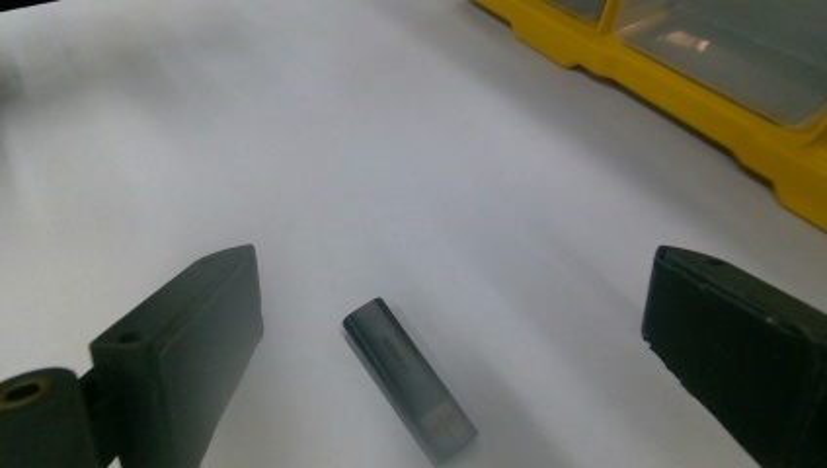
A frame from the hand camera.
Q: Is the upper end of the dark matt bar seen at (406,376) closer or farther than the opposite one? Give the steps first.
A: Ends: upper (360,307); lower (456,452)
Axis, lower to upper (right, down, forward): [-0.57, -0.71, 0.42]
Result: farther
